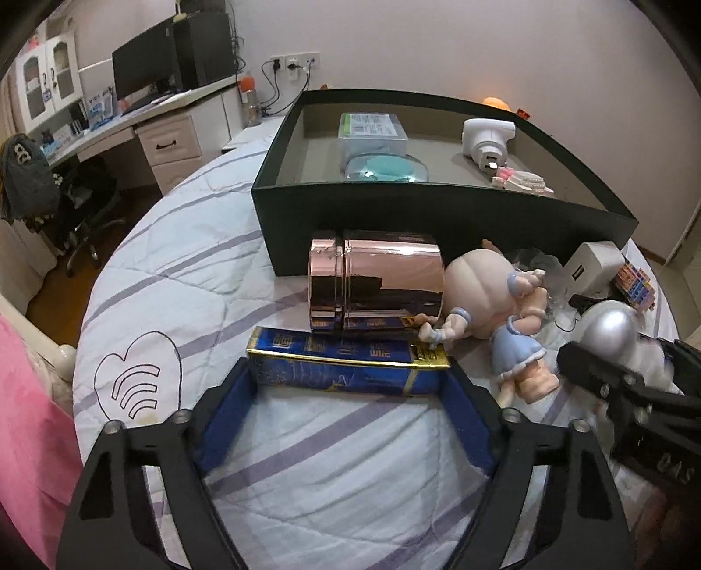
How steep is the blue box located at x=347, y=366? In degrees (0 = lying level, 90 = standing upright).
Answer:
3°
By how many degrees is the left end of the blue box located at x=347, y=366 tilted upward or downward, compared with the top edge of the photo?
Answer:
7° up
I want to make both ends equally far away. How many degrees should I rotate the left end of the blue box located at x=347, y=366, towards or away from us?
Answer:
turn it 2° away from us
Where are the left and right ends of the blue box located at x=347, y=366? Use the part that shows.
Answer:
x=246, y=350 and x=448, y=373
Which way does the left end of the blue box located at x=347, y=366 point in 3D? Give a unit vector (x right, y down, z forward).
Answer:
[-0.99, -0.12, -0.01]
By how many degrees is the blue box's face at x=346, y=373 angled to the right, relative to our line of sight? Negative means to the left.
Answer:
-3
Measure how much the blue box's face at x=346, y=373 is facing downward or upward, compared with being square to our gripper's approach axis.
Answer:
13° down
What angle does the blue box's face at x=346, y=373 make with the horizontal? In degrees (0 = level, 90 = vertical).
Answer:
66°
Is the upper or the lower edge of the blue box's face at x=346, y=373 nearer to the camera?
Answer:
upper
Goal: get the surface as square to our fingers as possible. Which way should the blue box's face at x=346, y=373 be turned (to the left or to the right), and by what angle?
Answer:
turn it 3° right
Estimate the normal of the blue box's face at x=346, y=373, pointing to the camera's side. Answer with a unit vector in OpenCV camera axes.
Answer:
[-0.02, 0.47, -0.88]
